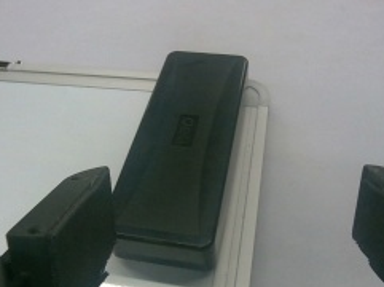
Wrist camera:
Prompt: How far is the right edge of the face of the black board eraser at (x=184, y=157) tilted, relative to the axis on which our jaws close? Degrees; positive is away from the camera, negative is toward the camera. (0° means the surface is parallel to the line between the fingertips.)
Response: -3

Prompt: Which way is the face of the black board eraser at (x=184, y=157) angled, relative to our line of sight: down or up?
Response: up

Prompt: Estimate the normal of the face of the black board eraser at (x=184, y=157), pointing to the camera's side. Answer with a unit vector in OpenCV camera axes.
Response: [-0.09, -0.65, -0.76]

